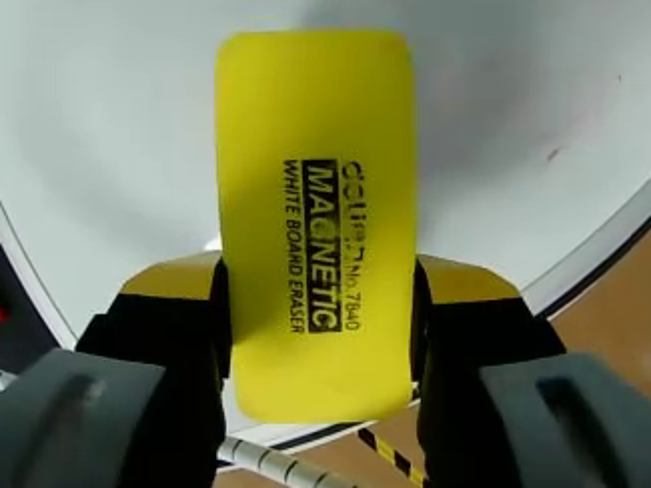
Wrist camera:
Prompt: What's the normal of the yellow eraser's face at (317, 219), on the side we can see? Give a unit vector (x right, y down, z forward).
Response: [0.02, 0.24, -0.97]

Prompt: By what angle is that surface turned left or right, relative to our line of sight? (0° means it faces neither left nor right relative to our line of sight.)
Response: 0 degrees

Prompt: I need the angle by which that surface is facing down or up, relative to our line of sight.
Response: 11 degrees down

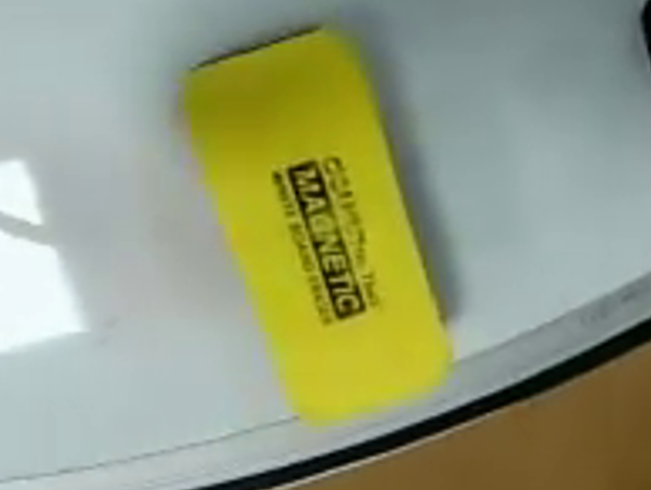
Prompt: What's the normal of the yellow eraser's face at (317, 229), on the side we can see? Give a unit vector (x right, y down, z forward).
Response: [0.13, 0.27, -0.96]

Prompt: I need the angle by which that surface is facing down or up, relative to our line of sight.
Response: 14 degrees down

